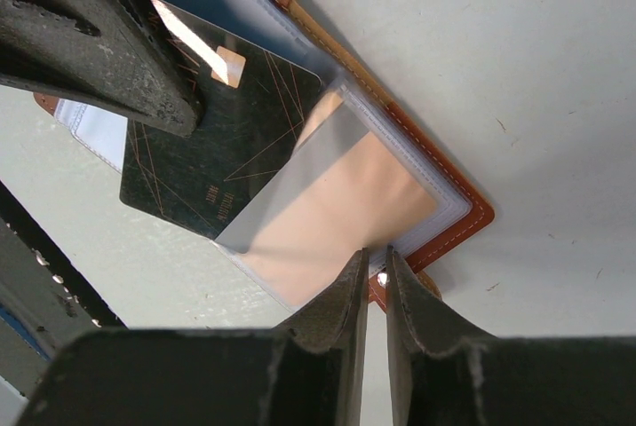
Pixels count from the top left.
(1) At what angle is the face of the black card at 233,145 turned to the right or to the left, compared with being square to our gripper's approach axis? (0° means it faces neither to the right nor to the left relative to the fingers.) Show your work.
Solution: Normal (right, down, forward): x=-0.14, y=0.59, z=-0.80
Fingers: x=0.10, y=-0.78, z=0.62
Result: 1 deg left
